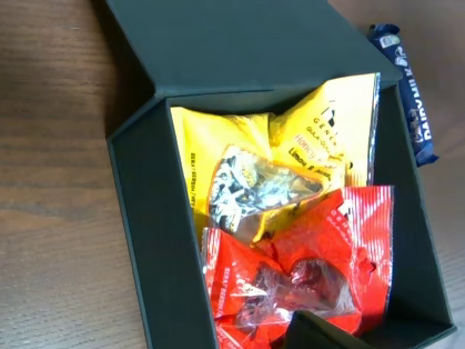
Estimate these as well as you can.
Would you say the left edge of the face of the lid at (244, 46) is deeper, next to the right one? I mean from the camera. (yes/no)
No.
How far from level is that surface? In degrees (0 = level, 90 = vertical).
28 degrees.
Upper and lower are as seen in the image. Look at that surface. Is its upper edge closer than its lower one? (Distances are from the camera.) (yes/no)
No.
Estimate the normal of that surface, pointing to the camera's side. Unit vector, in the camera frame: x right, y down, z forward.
(0.44, -0.60, -0.67)
